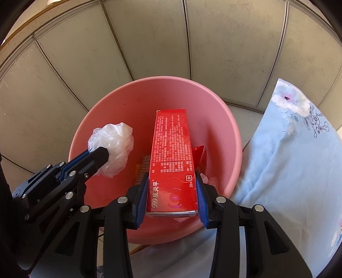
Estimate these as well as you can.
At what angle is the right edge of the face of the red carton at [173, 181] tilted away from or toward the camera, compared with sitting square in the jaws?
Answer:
Toward by 7°
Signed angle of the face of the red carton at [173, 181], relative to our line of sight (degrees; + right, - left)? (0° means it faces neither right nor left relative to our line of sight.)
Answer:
-6
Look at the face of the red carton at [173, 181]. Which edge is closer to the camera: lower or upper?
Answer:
Lower
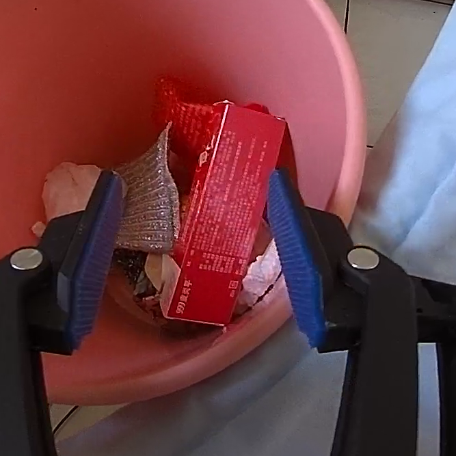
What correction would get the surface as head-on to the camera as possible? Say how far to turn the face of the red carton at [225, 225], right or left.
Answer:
Turn it left by 13°
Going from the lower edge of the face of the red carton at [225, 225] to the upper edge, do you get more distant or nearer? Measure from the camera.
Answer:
Nearer
